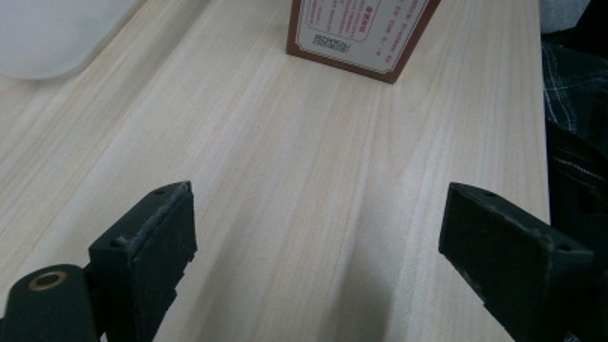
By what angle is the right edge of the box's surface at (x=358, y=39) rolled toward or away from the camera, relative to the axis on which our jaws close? 15 degrees toward the camera
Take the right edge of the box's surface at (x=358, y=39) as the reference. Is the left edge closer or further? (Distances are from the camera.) further
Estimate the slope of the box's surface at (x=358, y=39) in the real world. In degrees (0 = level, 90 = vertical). 89 degrees
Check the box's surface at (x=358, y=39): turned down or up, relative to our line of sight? down
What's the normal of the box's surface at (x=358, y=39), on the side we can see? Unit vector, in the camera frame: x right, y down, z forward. (-0.24, 0.83, -0.50)
